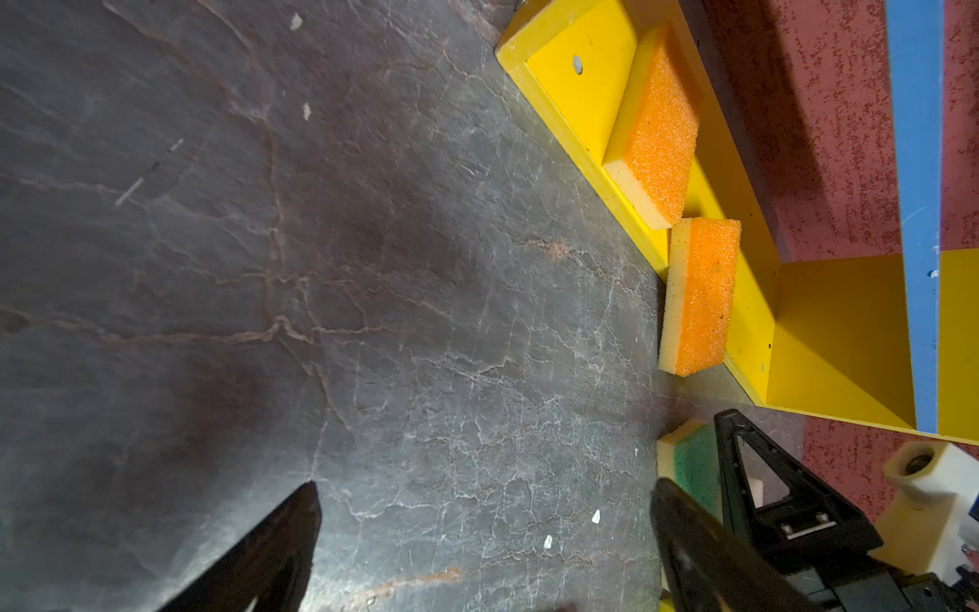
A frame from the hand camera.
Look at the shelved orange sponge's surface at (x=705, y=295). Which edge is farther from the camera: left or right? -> Right.
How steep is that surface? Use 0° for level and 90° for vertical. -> 10 degrees.
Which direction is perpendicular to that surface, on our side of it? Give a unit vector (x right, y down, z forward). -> [0.50, 0.07, -0.86]
